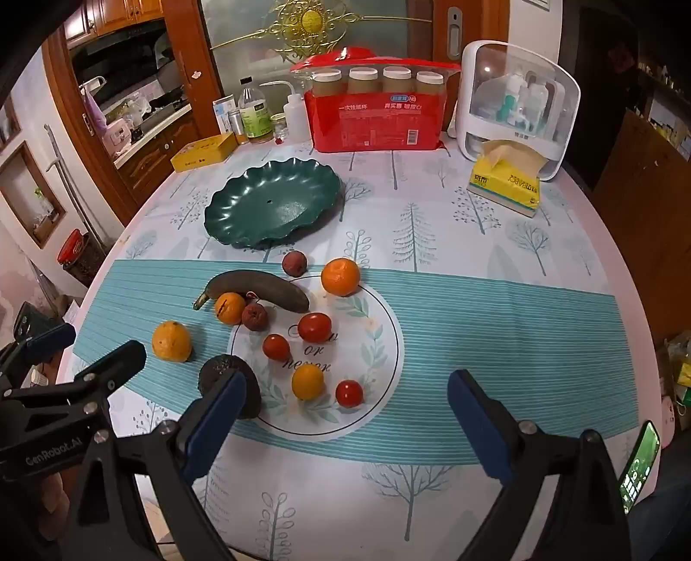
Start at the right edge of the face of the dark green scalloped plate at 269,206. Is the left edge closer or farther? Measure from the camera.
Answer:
Farther
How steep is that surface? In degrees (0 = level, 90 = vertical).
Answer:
1°
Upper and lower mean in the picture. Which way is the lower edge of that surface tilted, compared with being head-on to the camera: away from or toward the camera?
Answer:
Toward
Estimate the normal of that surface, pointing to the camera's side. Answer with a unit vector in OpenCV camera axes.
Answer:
x=-0.08, y=-0.57, z=-0.82
